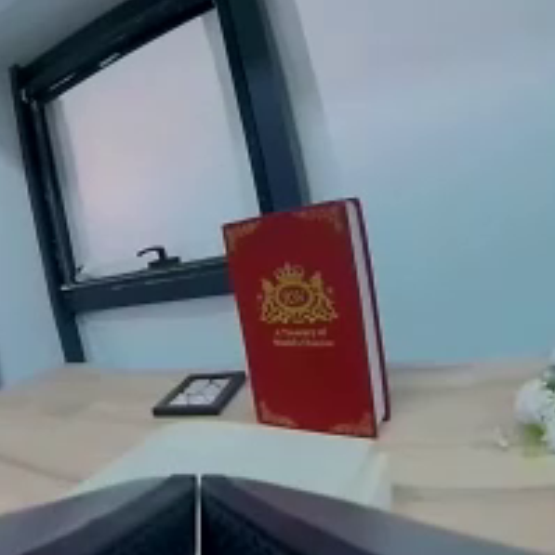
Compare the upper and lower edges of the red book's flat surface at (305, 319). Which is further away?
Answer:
Lower.
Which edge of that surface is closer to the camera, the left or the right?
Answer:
Right.
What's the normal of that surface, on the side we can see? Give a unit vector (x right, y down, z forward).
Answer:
[-0.54, 0.18, -0.82]
